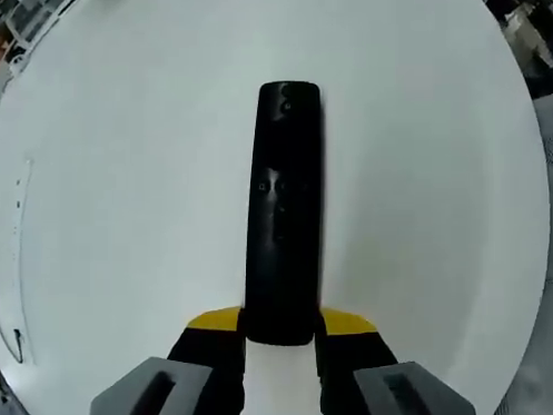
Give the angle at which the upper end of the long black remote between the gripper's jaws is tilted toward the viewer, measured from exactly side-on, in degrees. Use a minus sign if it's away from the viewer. -5
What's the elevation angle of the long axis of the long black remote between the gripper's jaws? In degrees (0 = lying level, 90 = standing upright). 1°
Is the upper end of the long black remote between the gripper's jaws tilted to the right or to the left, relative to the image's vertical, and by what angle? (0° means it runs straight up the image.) 2° right
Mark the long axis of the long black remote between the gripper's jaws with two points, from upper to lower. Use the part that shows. (290,81) and (280,344)
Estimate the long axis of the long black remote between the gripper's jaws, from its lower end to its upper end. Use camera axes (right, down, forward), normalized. x=0.04, y=-1.00, z=0.08
